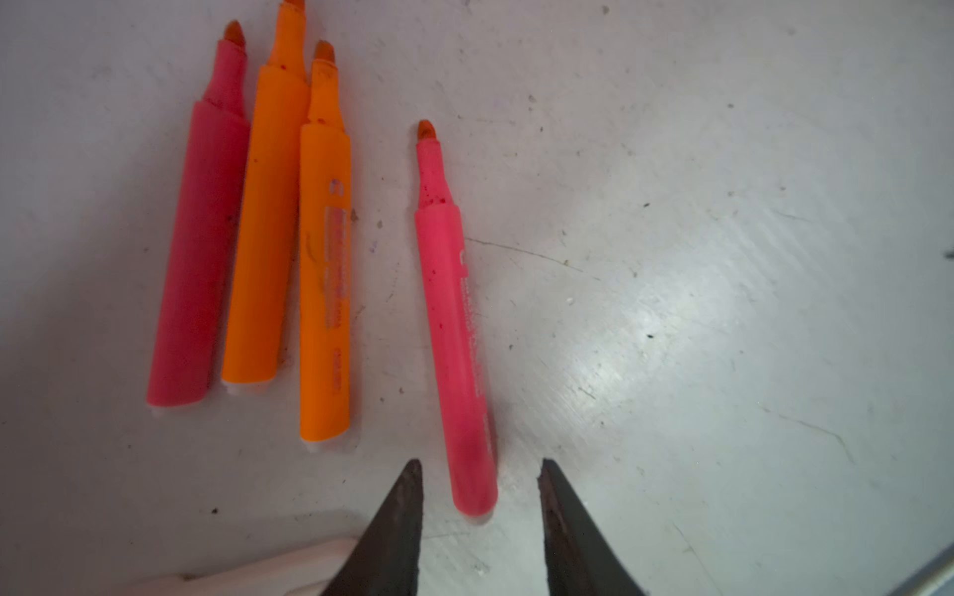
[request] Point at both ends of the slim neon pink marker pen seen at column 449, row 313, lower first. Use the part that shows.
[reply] column 476, row 516 and column 424, row 120
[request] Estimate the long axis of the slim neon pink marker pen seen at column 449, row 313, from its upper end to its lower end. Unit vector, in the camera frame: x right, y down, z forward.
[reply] x=0.14, y=0.99, z=0.04
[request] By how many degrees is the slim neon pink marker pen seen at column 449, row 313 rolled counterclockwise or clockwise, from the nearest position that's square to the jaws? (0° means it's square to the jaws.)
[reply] Counterclockwise by 9 degrees.
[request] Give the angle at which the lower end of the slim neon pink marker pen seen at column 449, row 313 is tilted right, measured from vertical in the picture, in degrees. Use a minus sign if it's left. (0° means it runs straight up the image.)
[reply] 8
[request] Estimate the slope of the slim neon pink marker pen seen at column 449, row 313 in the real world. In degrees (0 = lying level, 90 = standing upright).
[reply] 3 degrees.
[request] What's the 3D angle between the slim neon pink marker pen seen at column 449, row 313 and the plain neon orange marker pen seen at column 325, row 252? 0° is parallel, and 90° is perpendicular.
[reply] 10 degrees.
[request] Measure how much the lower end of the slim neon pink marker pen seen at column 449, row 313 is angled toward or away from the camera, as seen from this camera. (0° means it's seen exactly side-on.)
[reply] Away from the camera by 5 degrees.
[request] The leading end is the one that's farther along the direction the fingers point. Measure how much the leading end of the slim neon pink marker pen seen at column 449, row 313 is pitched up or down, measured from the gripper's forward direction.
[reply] Up by 65 degrees.
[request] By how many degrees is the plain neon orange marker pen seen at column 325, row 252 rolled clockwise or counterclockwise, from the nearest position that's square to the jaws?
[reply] Clockwise by 2 degrees.
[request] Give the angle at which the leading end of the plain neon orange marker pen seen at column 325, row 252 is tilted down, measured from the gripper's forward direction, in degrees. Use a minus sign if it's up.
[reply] -68
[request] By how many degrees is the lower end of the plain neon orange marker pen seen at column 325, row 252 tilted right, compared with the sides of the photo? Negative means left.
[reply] 0
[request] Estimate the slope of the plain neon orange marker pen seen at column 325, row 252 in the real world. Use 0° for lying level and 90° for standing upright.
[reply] 1 degree.
